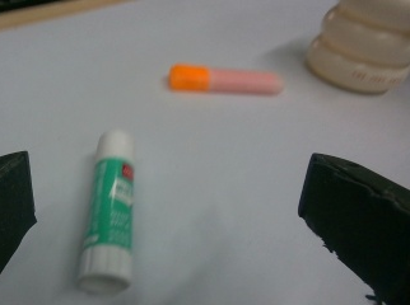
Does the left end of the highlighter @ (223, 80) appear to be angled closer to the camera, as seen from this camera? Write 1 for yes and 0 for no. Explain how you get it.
Ends: left (169, 77); right (283, 85)
Axis, right to left (right, down, forward): [-0.93, -0.03, -0.36]
Result: 1
